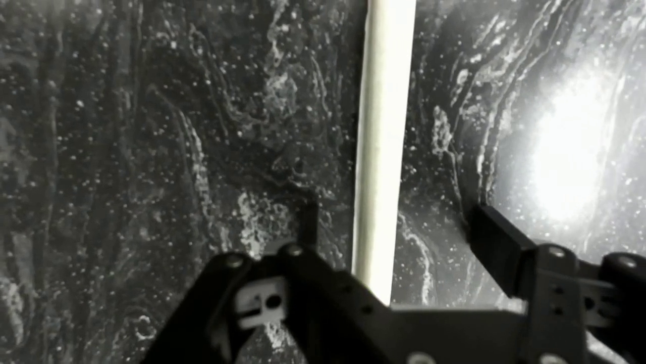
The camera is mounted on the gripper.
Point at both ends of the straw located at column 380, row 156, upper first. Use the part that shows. column 392, row 0 and column 369, row 303
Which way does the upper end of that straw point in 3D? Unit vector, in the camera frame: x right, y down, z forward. [0.02, -0.94, -0.35]
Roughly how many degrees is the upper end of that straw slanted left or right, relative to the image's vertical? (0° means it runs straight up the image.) Right by 4°.
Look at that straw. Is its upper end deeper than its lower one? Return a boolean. False
